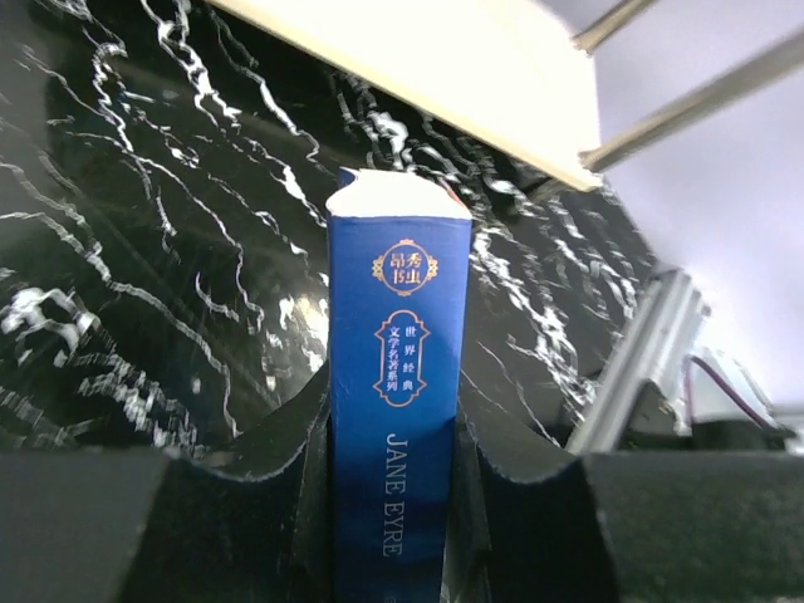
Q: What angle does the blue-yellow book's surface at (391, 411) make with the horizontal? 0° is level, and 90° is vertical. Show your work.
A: Normal (right, down, forward): (0.12, 0.29, -0.95)
Up: (0.54, -0.24, -0.81)
Result: 41°
